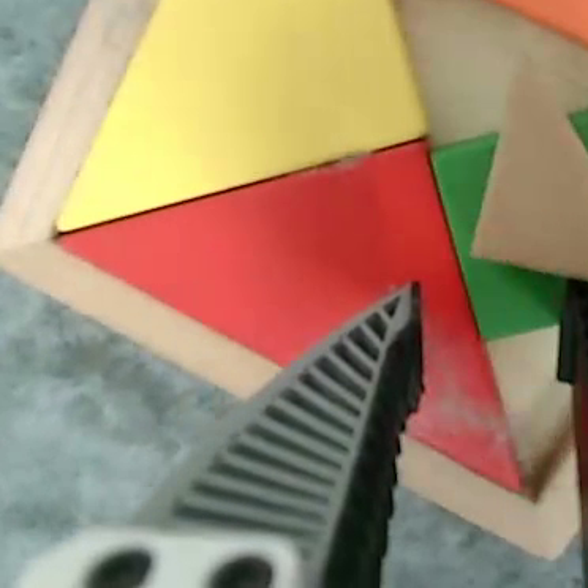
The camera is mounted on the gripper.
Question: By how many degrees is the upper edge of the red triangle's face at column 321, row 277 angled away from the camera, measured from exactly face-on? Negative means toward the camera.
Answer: -19

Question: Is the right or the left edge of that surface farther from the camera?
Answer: The left edge.

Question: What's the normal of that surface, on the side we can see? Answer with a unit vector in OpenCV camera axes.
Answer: [-0.29, 0.34, -0.90]

